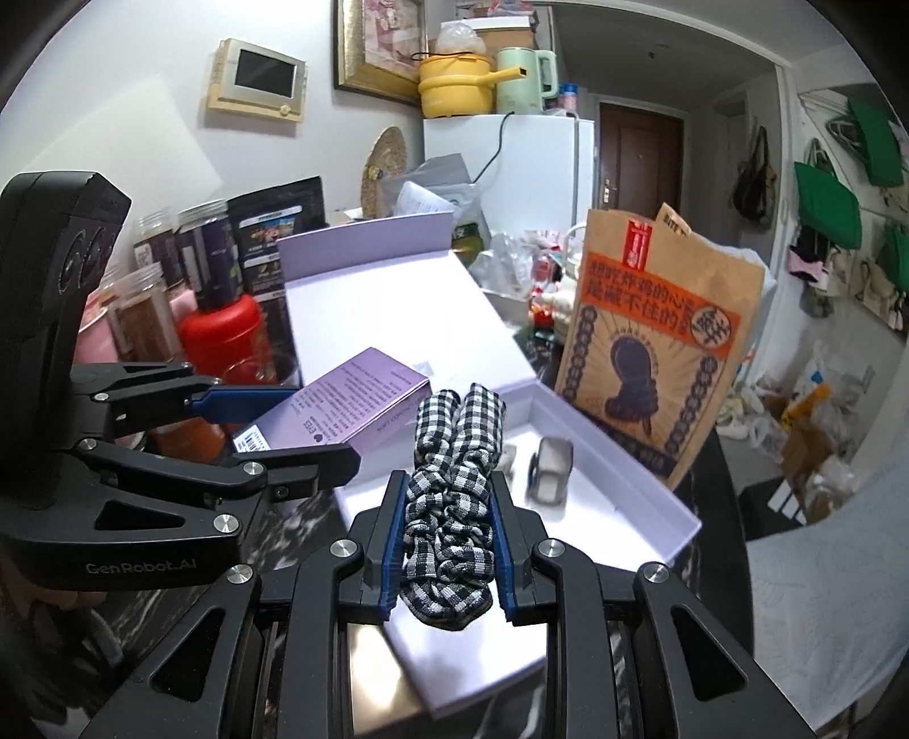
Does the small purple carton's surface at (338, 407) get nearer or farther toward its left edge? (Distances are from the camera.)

farther

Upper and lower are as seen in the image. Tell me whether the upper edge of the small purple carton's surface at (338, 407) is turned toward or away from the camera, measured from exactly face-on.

away from the camera

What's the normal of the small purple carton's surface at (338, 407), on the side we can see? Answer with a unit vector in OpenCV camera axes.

[-0.13, -0.76, -0.64]

